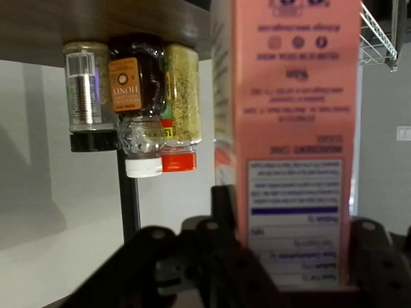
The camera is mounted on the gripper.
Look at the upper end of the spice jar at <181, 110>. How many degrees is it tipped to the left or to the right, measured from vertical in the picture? Right by 1 degree.
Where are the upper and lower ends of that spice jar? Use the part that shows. <183, 44> and <180, 172>
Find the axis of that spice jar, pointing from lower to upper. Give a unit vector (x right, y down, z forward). [0.03, -1.00, -0.06]
